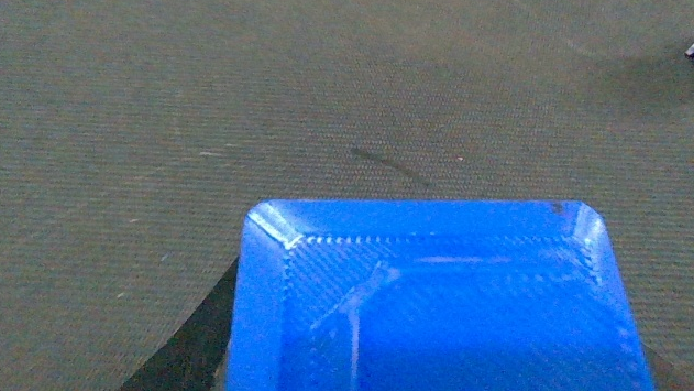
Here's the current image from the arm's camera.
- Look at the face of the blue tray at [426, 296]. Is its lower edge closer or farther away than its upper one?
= Closer
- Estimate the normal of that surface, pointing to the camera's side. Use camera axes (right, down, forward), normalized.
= x=0.01, y=-0.44, z=-0.90
